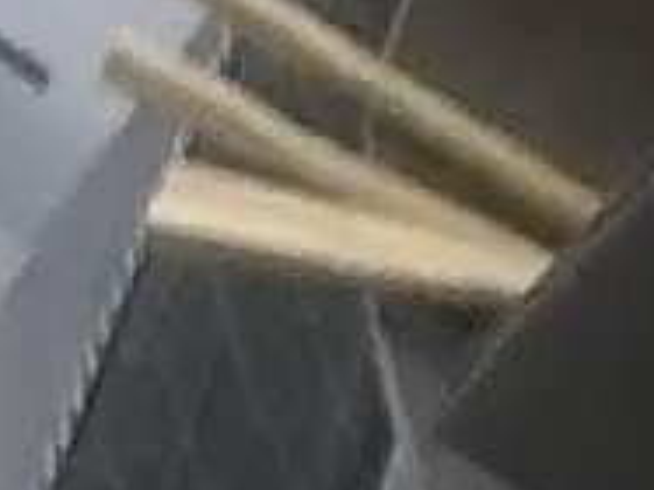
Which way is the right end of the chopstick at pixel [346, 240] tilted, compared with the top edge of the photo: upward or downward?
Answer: down
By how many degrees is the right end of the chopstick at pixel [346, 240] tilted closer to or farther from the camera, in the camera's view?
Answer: closer by 7 degrees
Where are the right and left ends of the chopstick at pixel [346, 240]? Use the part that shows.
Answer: [543, 284] and [151, 195]
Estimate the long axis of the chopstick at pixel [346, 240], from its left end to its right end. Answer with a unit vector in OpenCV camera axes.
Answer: [0.97, 0.21, -0.13]
